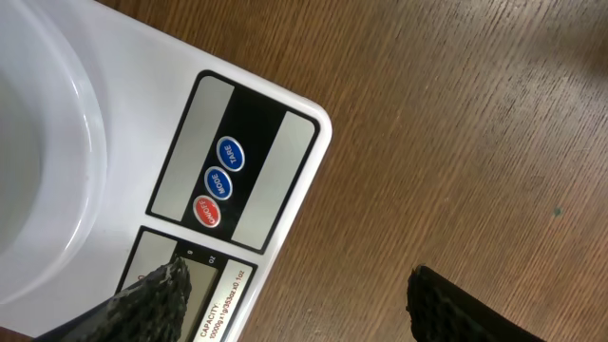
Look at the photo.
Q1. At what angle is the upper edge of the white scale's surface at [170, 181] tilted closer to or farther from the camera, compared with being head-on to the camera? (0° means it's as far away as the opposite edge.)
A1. 14 degrees closer.

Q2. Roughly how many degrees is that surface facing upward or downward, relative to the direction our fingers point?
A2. 14 degrees up.

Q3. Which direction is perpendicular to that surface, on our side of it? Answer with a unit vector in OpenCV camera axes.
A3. x=0.11, y=0.21, z=-0.97

